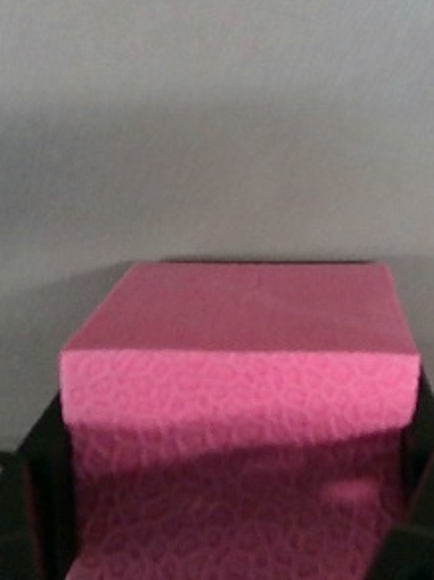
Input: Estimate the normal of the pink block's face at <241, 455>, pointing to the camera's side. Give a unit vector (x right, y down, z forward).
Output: (-0.07, 0.40, -0.92)
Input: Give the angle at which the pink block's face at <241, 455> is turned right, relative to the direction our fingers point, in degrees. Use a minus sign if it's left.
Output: 1
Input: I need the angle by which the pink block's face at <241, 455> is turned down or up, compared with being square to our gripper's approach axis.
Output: down by 3°
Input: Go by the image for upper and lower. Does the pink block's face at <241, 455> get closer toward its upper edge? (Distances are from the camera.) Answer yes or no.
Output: yes
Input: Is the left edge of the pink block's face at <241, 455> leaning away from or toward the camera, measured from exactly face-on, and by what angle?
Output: away by 3°
